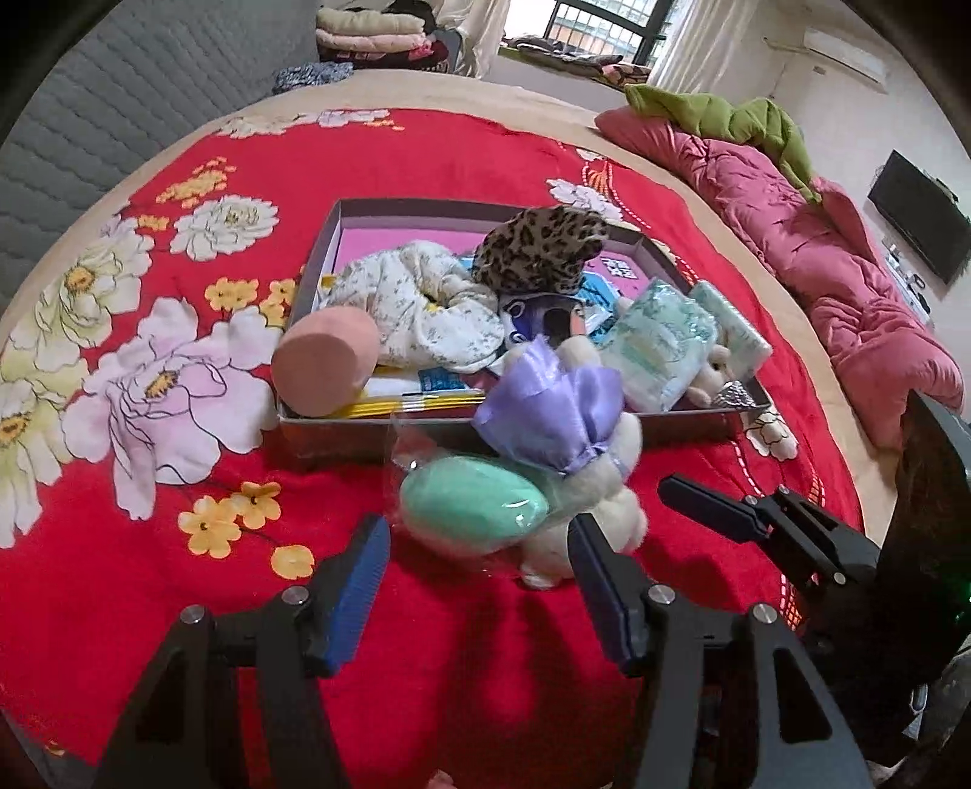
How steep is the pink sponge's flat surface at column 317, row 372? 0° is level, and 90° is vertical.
63 degrees.
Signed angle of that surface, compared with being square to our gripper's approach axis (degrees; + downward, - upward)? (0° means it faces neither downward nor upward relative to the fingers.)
17
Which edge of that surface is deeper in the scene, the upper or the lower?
Lower.
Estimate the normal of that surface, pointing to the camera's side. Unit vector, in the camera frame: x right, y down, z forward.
[0.21, 0.46, -0.86]
